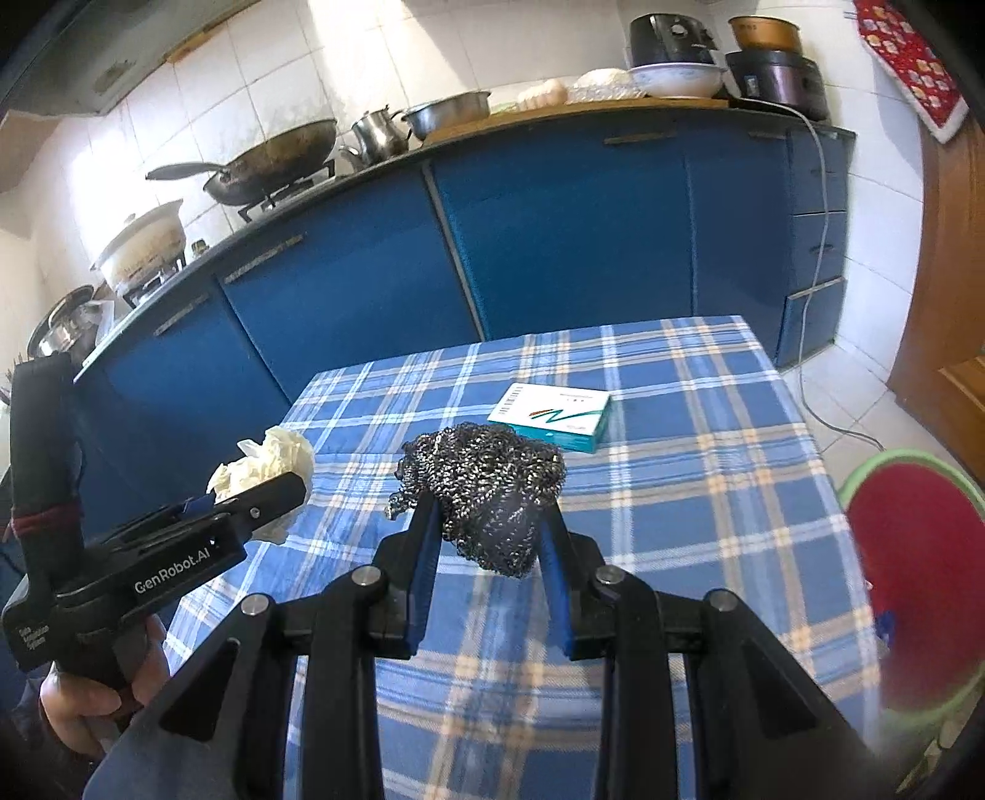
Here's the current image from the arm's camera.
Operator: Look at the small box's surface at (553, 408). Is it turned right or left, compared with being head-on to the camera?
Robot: Left.
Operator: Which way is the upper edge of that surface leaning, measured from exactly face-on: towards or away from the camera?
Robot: Away.
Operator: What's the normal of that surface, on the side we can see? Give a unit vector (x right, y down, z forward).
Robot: x=-0.30, y=-0.74, z=-0.60
